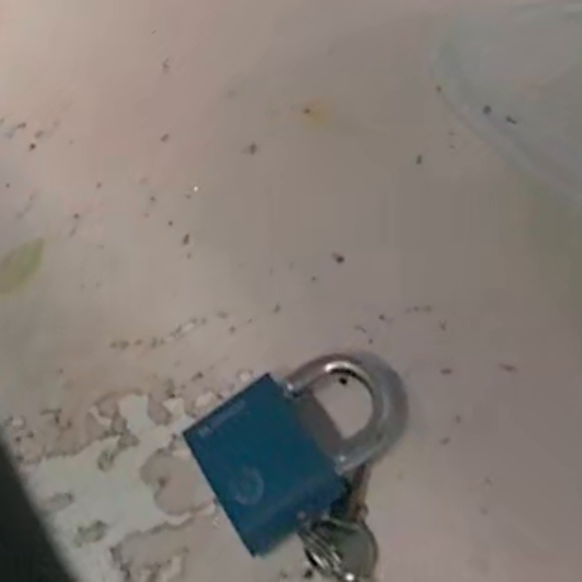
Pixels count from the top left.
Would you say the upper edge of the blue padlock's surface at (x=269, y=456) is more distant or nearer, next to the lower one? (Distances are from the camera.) more distant
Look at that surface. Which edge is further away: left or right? left
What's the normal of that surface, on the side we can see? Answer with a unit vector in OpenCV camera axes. (-0.29, -0.57, -0.77)
